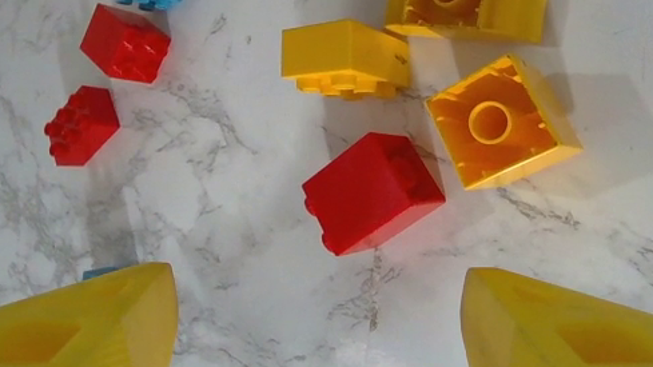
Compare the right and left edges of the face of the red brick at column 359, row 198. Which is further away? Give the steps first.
Normal (right, down, forward): (-0.57, 0.01, -0.82)
Result: left
